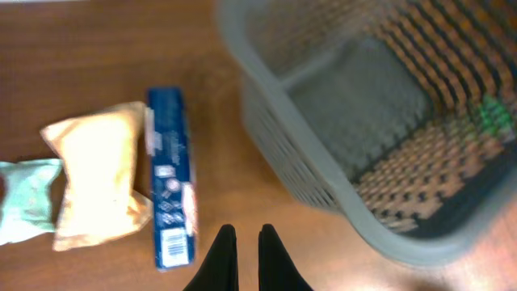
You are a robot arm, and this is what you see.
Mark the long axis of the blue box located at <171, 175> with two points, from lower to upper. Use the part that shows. <180, 266> and <163, 87>
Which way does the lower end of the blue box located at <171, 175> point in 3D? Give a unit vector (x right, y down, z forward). (0.16, 0.96, -0.22)
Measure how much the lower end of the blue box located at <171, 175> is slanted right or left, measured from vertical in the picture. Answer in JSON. {"direction": "right", "degrees": 5}
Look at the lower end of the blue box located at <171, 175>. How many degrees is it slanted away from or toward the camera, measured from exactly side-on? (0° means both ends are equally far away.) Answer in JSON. {"direction": "toward", "degrees": 10}
